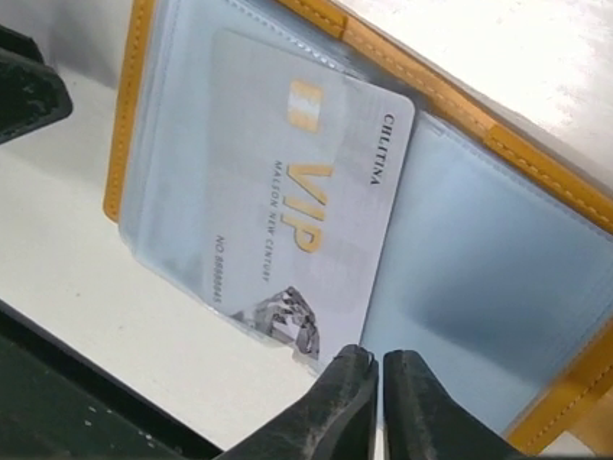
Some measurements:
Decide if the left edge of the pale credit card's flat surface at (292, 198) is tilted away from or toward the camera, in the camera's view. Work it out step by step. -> Normal (right, down, forward): x=-0.51, y=0.40, z=-0.76
Result: Away from the camera.
